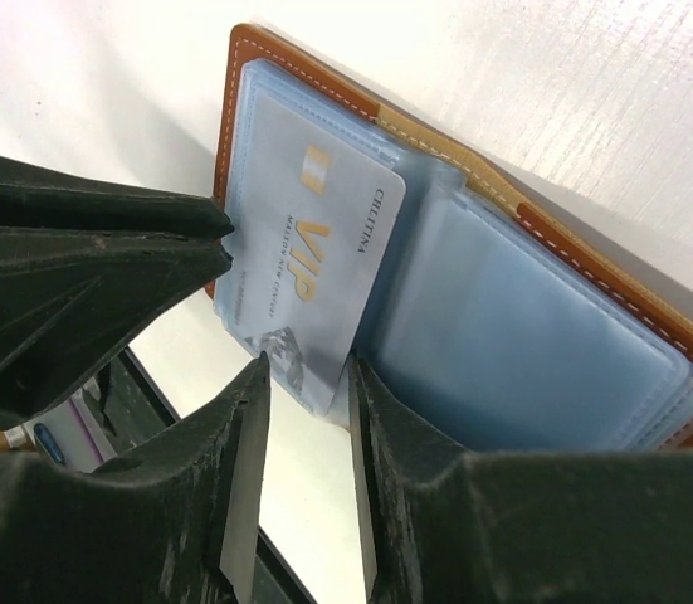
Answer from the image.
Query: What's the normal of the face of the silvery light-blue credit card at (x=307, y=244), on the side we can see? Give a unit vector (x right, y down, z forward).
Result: x=-0.69, y=0.30, z=-0.66
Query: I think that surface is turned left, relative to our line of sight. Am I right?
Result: Yes
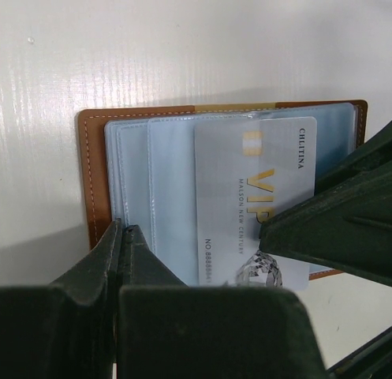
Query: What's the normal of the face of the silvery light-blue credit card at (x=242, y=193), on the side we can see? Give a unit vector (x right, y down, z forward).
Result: x=0.04, y=0.22, z=-0.97
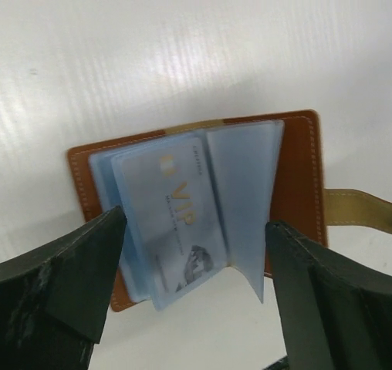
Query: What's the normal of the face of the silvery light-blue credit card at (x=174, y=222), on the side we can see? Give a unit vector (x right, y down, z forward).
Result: x=0.42, y=0.13, z=-0.90
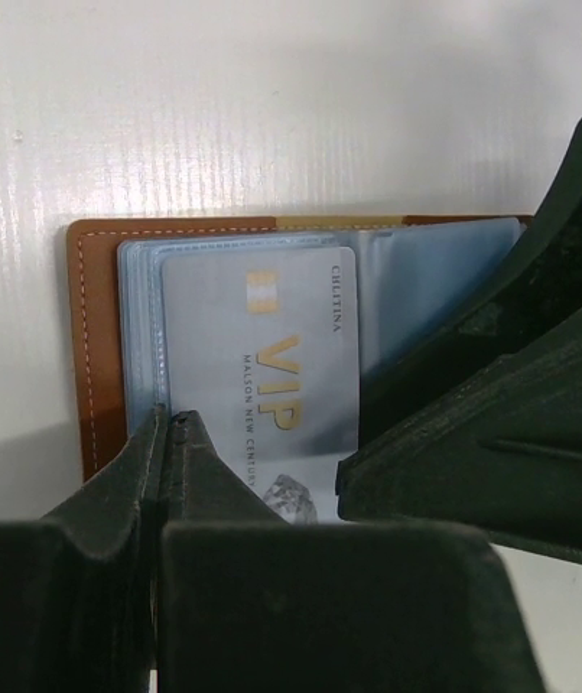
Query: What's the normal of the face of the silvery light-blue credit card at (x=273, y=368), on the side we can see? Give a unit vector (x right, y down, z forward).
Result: x=0.45, y=0.15, z=-0.88
